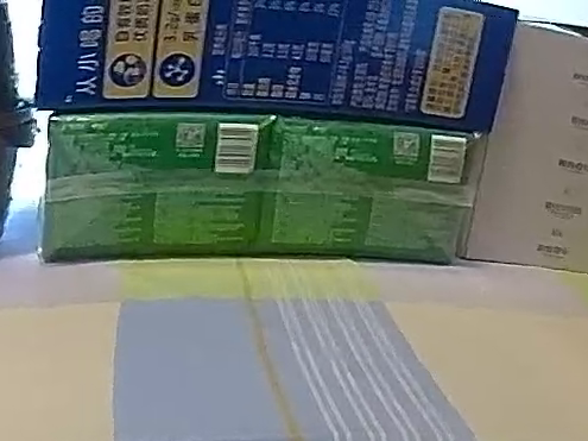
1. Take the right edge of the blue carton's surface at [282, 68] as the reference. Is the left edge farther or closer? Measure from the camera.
Closer.
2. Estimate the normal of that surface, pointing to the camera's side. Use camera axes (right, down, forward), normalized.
(0.18, 0.24, -0.95)
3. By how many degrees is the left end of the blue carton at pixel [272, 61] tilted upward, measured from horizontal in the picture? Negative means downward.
3
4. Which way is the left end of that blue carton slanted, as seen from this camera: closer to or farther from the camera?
Closer to the camera.
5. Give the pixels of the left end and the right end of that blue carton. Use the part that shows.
[35, 66] and [509, 87]
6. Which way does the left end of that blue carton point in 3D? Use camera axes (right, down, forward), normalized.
(-0.98, -0.04, -0.20)
